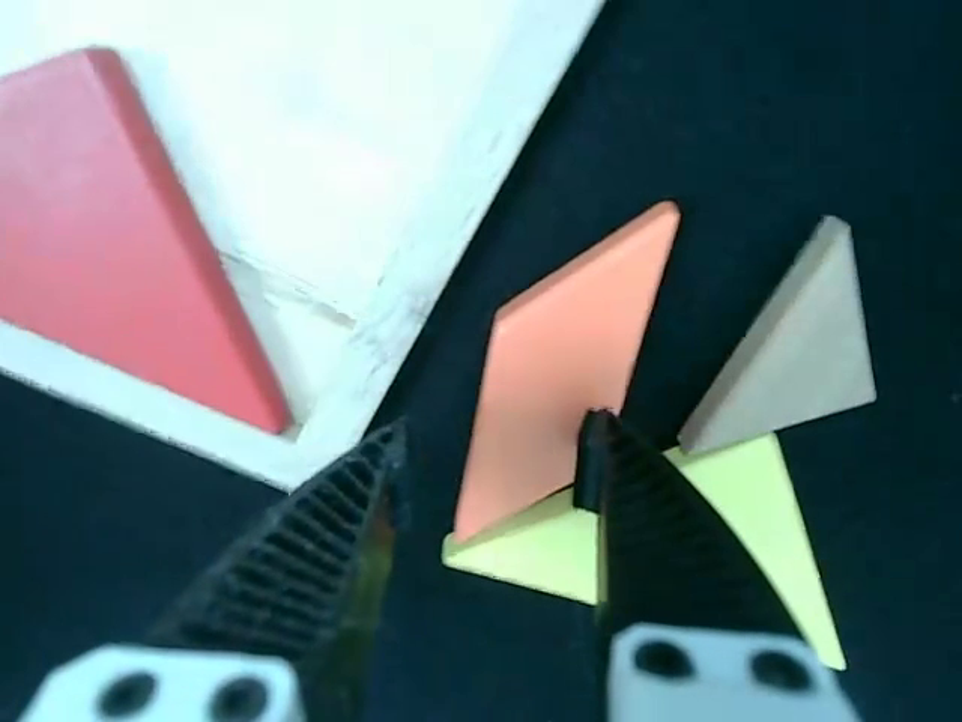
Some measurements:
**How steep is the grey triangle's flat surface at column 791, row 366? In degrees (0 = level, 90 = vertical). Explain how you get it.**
Normal (right, down, forward): [0.05, 0.46, -0.89]
Up: [0.02, 0.42, -0.91]
Result: 3°

